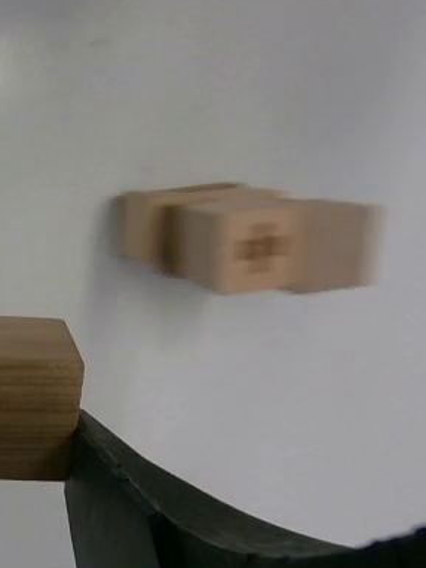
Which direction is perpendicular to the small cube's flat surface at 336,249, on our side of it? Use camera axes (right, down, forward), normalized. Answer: [0.46, 0.26, -0.85]
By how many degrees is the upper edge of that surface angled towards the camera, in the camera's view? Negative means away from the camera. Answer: 16
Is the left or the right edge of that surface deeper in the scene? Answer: right
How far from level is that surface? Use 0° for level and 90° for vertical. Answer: 2 degrees
